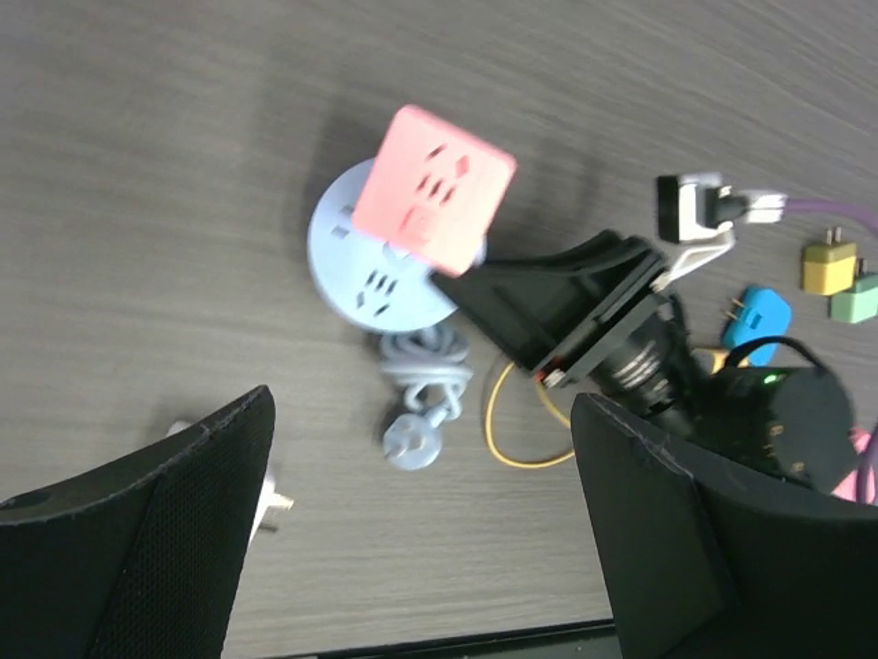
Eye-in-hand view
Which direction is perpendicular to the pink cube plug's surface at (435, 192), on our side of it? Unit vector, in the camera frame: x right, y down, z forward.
(0.14, 0.17, -0.97)
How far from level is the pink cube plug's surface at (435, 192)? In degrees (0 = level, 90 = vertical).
15°
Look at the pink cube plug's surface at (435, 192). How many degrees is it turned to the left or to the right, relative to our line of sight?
8° right
